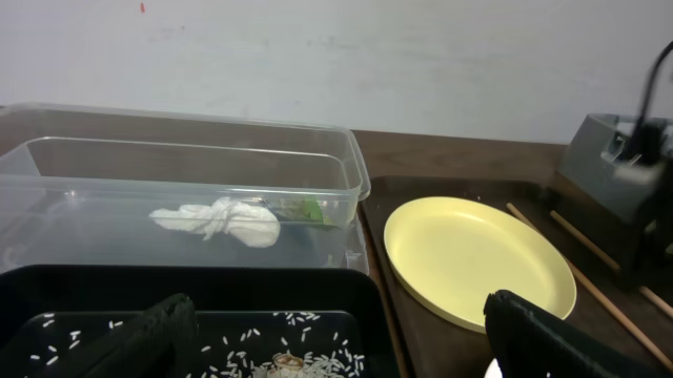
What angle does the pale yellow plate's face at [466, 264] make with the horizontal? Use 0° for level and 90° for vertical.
2 degrees
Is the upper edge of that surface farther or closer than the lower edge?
Farther
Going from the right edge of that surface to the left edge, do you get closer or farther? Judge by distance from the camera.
Closer
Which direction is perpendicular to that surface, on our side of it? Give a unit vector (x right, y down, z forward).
[0.13, -0.82, -0.56]
